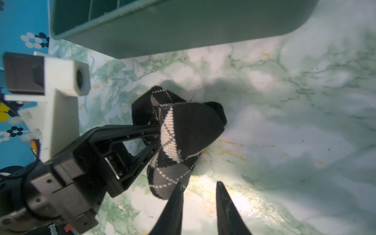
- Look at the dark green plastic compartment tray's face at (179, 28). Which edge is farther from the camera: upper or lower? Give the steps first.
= Normal (right, down, forward): [-0.05, 0.99, 0.12]
Result: the lower edge
